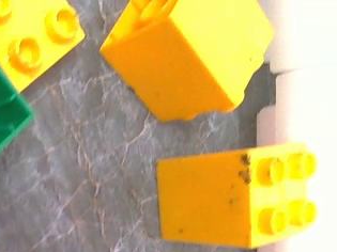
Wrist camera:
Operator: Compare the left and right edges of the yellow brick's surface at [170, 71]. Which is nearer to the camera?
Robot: Right.
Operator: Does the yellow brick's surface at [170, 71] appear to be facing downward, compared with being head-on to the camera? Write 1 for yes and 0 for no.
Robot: 1
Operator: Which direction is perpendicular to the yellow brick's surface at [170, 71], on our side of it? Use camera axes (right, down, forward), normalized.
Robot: (-0.39, 0.74, -0.55)
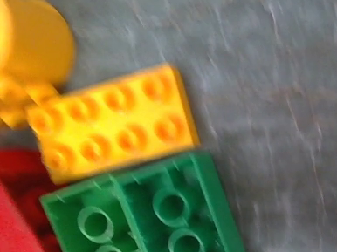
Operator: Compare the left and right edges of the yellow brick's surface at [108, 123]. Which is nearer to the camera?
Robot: Right.
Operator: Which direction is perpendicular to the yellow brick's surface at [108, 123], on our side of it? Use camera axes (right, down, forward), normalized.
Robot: (-0.38, -0.05, -0.92)
